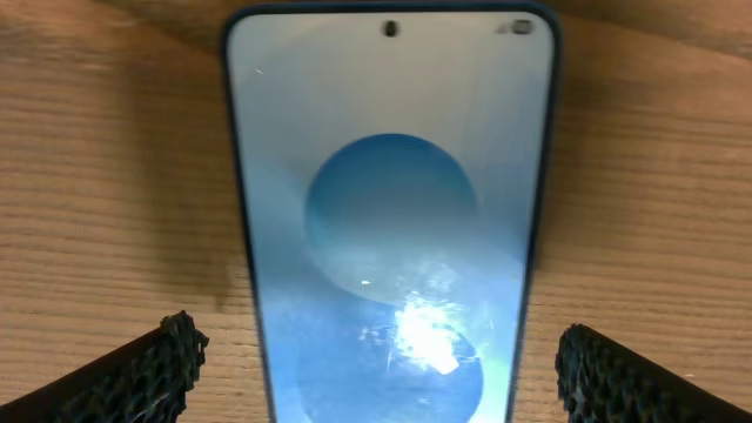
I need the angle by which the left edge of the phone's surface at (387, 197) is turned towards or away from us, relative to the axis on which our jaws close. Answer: 1 degree towards us
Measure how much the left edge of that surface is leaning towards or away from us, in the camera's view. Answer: 2 degrees towards us
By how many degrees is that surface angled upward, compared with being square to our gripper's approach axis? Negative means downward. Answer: 7
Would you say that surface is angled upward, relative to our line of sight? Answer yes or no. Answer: no
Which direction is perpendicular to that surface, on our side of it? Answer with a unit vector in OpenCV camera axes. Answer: (0.01, 0.33, -0.95)
